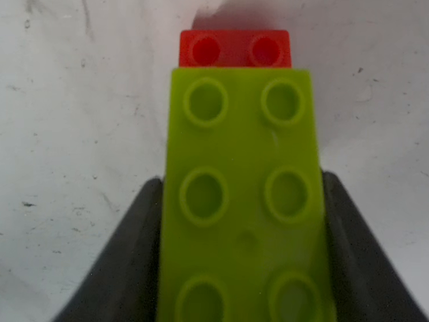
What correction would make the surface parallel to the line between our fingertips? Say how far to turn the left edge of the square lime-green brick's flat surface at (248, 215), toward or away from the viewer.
Turn it 2° away from the viewer
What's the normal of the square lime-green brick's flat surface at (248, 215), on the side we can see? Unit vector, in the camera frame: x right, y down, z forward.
(-0.02, 0.02, -1.00)
